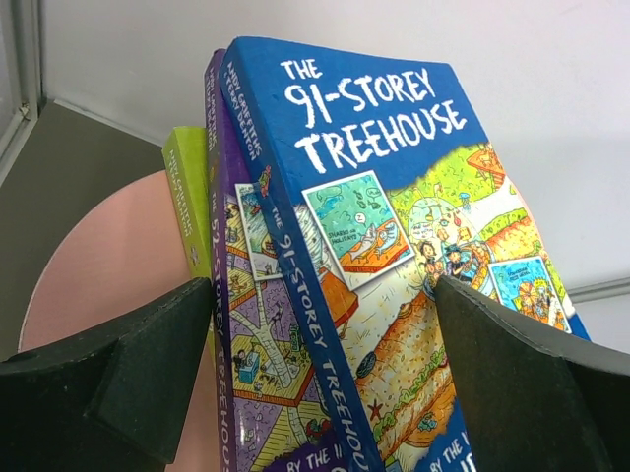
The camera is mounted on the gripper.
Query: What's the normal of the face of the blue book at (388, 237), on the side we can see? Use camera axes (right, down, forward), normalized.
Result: [0.44, -0.28, -0.85]
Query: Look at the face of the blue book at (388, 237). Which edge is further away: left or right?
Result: The right edge
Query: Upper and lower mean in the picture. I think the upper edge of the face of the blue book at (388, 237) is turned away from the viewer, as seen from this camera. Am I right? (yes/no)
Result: Yes
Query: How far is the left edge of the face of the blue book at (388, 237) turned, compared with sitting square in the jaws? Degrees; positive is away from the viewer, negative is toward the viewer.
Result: -28
